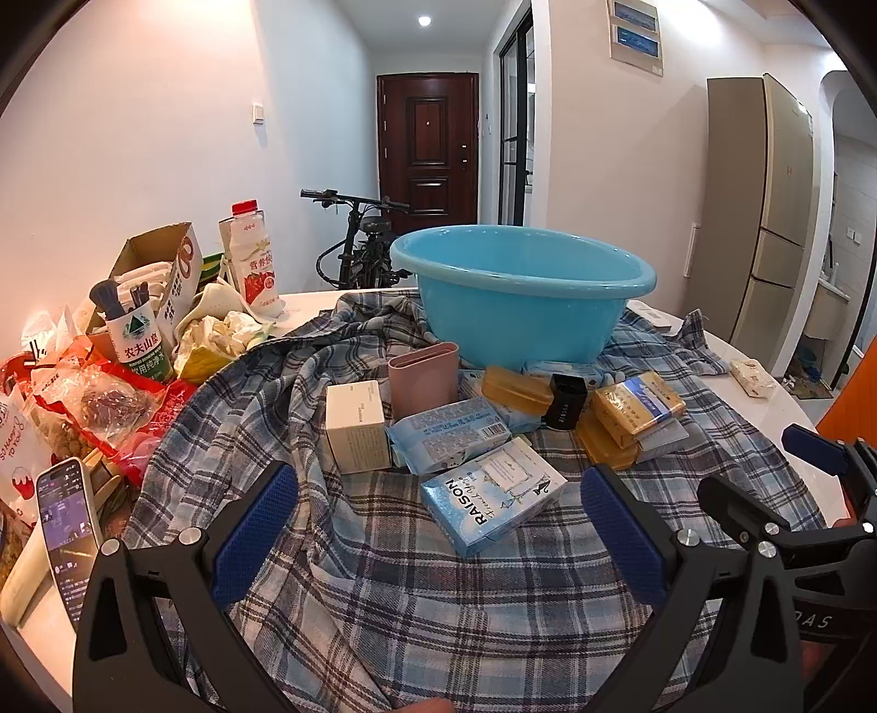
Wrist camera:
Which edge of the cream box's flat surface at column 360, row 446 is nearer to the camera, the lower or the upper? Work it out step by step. Normal (right, down, forward): (0.23, 0.50, -0.83)
Result: The upper edge.
